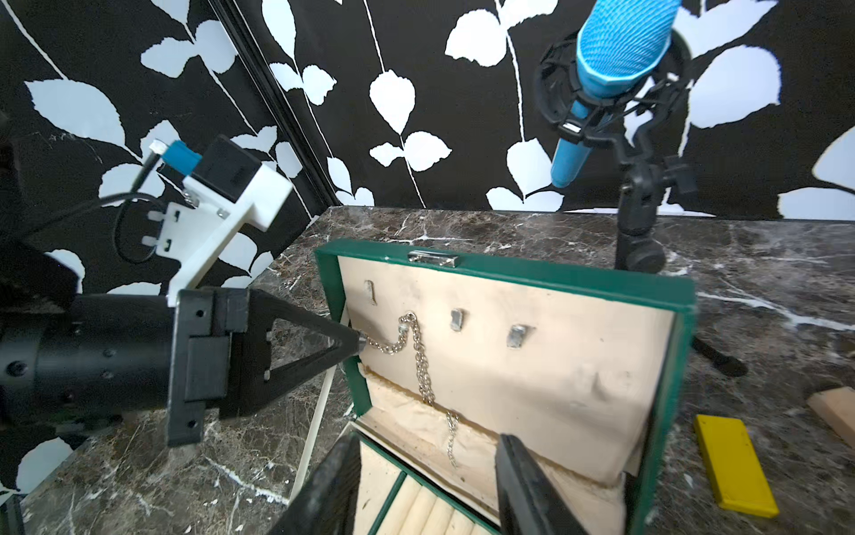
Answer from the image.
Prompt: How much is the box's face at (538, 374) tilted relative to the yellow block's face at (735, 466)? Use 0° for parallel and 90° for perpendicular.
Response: 65°

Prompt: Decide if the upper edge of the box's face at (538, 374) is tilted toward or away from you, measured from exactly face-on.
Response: toward me

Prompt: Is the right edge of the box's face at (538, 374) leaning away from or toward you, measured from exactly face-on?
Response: toward me

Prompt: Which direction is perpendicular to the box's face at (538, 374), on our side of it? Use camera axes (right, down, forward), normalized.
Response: (-0.58, 0.32, -0.75)

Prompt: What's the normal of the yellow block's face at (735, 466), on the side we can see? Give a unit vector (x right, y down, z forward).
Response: (-0.33, -0.72, -0.61)

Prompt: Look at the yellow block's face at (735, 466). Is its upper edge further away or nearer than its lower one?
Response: further away

